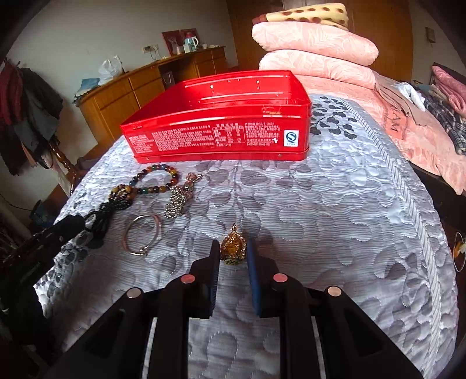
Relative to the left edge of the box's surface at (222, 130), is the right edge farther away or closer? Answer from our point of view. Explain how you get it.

Normal (right, down, forward): [-0.18, 0.72, -0.67]
Result: closer

